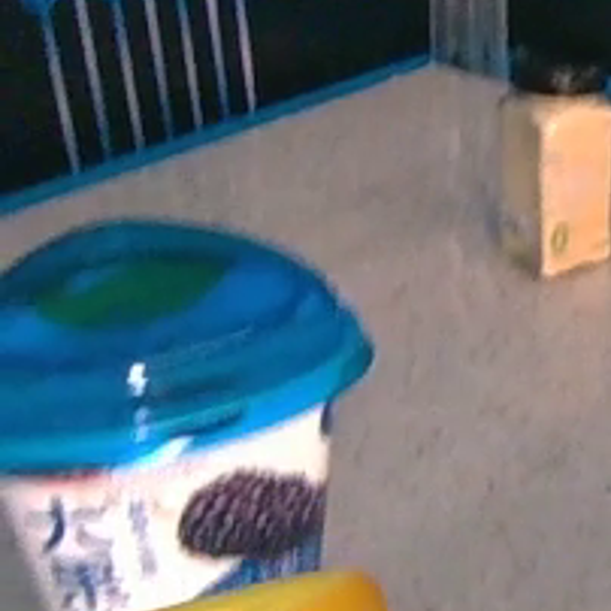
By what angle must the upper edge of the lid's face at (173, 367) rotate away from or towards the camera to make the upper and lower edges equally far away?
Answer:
turn it towards the camera by 51°
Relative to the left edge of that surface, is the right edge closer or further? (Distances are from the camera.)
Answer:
closer
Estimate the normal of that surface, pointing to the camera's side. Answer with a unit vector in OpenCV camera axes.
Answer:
[-0.09, -0.80, -0.60]
